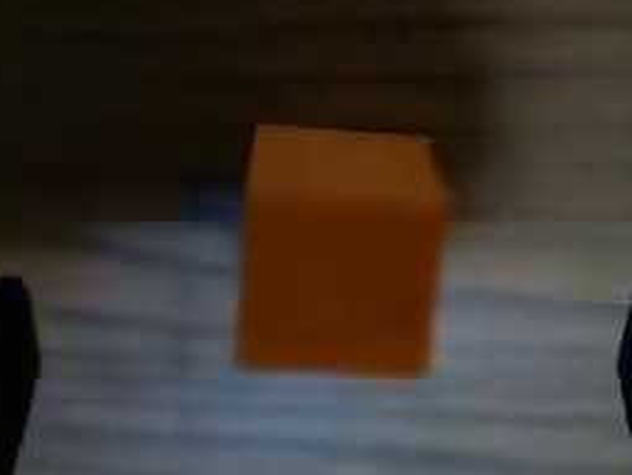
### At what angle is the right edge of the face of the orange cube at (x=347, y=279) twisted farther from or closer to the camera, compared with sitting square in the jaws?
farther by 5°

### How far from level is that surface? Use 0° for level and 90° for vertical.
5°

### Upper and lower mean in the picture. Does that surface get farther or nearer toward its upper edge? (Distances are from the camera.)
nearer

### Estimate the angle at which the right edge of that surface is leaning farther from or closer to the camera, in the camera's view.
farther by 4°

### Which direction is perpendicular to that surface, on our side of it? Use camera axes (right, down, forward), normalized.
(0.02, 0.37, -0.93)

